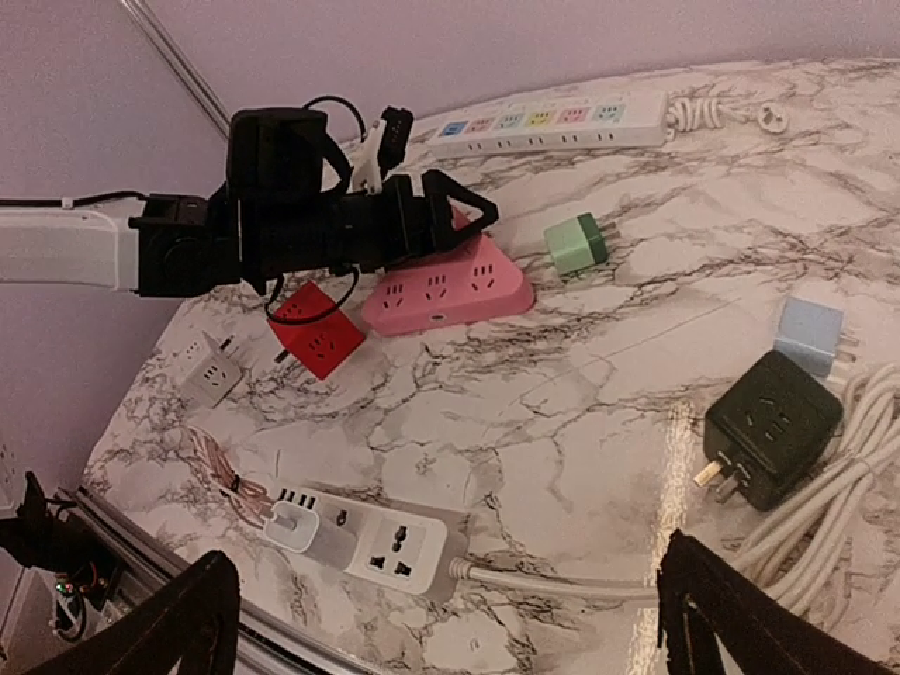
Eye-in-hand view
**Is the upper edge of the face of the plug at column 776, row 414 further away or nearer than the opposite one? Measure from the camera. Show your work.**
Normal (right, down, forward): [-0.42, -0.57, -0.70]
Result: Further away.

